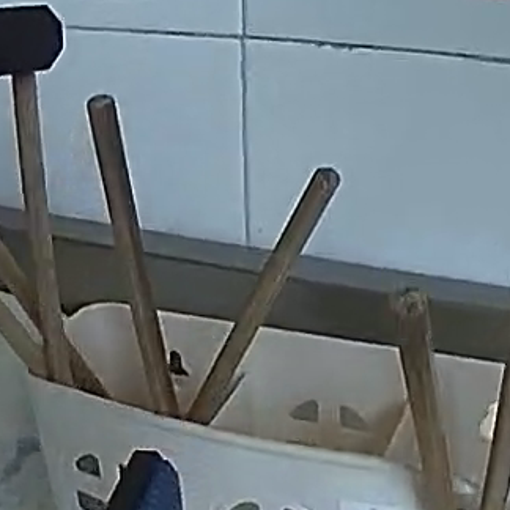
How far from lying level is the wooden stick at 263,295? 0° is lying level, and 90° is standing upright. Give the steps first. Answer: Ends: upper 331,168; lower 196,423
Axis, lower to upper (right, down, forward): [0.38, -0.75, -0.54]
Up: [-0.03, -0.91, -0.41]
Result: 63°
